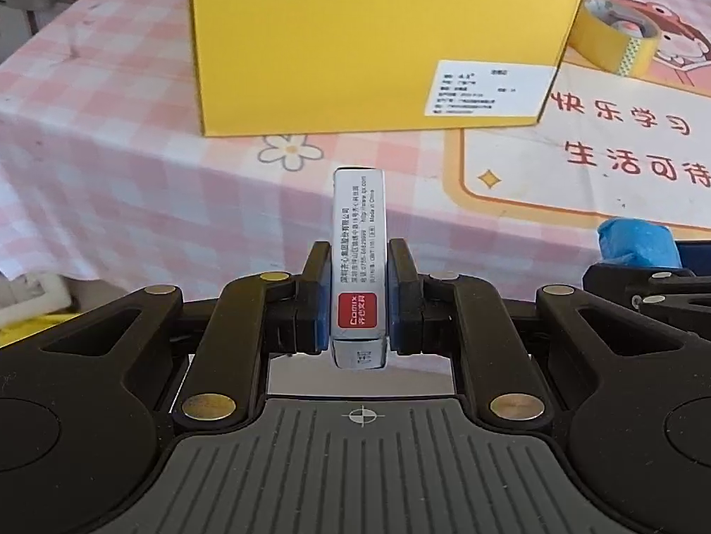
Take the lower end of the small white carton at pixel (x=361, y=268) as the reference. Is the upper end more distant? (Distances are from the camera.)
Yes
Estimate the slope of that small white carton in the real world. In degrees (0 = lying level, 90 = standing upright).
8 degrees
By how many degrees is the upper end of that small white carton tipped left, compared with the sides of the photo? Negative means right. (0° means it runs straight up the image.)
-2
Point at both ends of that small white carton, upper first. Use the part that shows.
(x=365, y=167) and (x=357, y=370)
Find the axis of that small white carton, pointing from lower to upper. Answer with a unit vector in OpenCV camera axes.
[0.04, -0.89, 0.45]
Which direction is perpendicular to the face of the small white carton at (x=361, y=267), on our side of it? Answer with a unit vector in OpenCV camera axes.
[-0.02, -0.46, -0.89]
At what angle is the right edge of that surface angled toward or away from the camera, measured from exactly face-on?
1 degree toward
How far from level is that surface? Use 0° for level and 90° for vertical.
10 degrees
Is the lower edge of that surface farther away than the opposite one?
No
